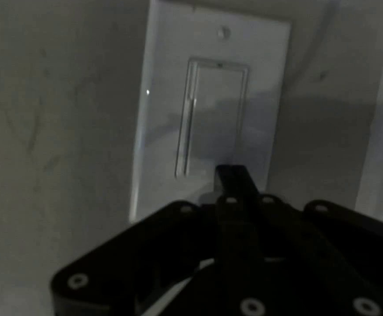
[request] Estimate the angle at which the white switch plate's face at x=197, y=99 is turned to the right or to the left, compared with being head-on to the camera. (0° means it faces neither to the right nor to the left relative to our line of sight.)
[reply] To the right by 15°
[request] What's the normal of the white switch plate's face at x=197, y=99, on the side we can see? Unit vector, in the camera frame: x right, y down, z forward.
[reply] x=0.24, y=0.15, z=-0.96
